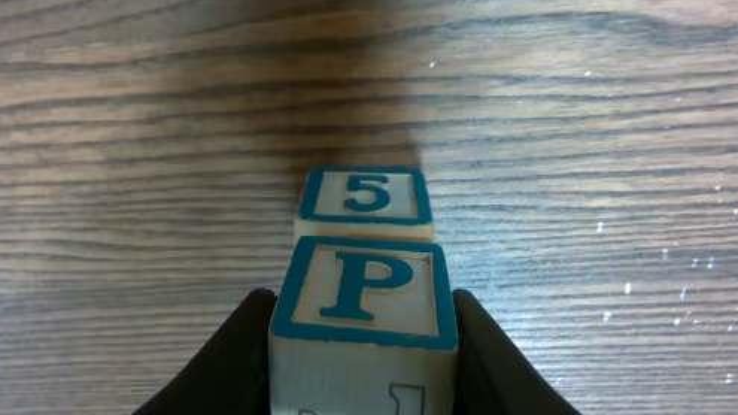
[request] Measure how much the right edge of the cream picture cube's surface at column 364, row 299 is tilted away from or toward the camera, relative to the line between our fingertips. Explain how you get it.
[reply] Normal (right, down, forward): x=0.05, y=-0.86, z=-0.51
Line between the fingertips: x=1.00, y=0.01, z=0.05
Result: 1° away from the camera.
